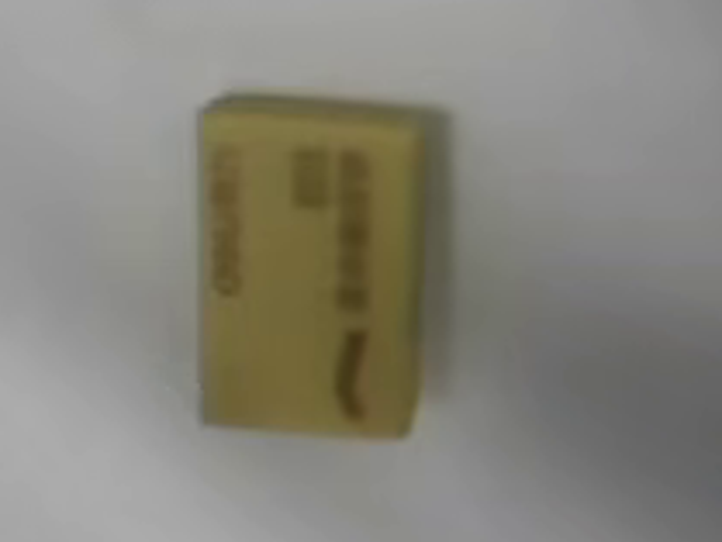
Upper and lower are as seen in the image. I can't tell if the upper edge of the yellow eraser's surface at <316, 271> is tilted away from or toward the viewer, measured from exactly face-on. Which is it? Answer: toward
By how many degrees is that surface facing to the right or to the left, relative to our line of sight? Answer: left by 11°
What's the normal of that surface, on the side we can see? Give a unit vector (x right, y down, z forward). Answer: [-0.17, 0.26, -0.95]
